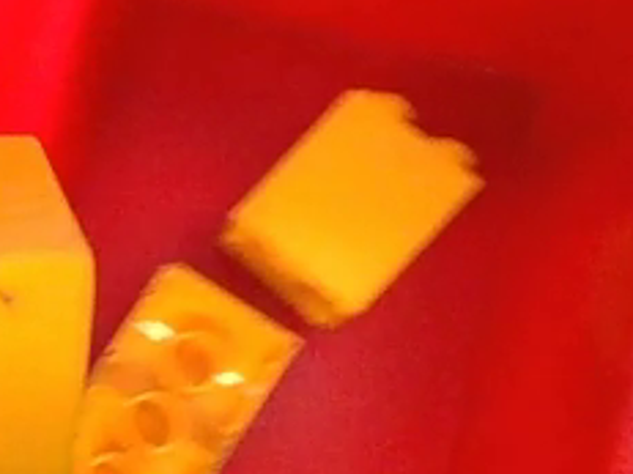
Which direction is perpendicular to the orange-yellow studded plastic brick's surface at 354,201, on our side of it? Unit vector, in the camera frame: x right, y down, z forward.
[0.17, -0.22, -0.96]
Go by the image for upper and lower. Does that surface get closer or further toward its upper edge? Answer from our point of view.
Further
